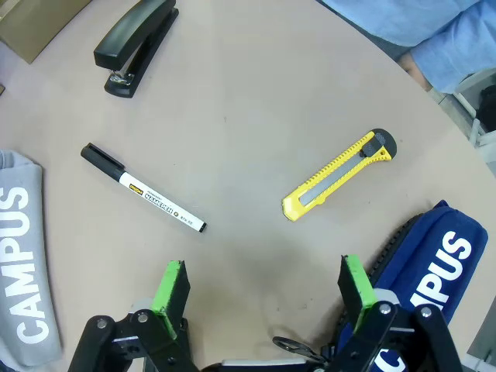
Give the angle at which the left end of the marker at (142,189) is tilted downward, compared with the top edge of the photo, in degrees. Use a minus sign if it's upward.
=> -34
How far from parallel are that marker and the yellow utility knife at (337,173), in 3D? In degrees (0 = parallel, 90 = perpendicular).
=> 67 degrees
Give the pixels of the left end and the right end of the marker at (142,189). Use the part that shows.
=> (83,147) and (203,229)
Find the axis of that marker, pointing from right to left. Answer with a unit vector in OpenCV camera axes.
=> [-0.83, -0.54, -0.09]
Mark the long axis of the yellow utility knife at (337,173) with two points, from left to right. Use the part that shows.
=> (284,213) and (389,132)
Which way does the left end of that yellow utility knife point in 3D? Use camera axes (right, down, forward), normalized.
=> [-0.81, 0.56, -0.14]
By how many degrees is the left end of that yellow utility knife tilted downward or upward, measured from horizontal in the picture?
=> downward by 37 degrees
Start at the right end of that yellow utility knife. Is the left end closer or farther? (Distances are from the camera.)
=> closer
